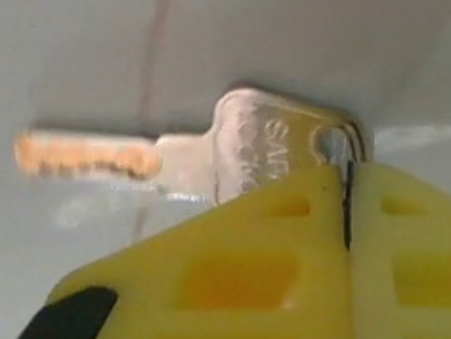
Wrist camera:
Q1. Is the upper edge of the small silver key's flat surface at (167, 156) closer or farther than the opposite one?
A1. closer

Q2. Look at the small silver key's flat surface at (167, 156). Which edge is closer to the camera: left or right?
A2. right

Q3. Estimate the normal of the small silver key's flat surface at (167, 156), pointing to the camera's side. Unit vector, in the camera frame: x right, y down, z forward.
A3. x=-0.25, y=0.61, z=-0.75

